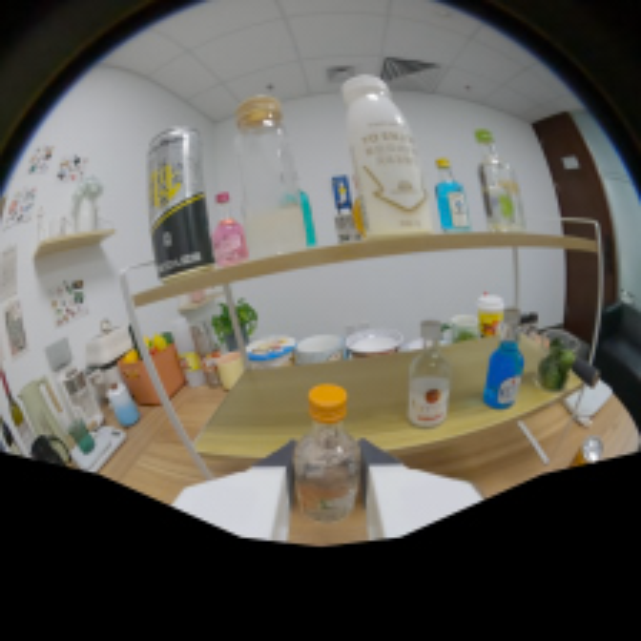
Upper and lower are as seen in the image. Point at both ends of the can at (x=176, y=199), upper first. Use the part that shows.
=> (x=175, y=126) and (x=187, y=274)
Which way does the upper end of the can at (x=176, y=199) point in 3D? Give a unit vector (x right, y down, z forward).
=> x=-0.16, y=-0.95, z=-0.27
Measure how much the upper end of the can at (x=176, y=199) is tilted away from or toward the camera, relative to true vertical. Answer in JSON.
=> {"direction": "none", "degrees": 0}
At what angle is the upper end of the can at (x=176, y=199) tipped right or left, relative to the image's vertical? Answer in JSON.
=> {"direction": "left", "degrees": 5}
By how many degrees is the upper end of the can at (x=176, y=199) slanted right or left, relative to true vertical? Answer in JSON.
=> {"direction": "none", "degrees": 0}
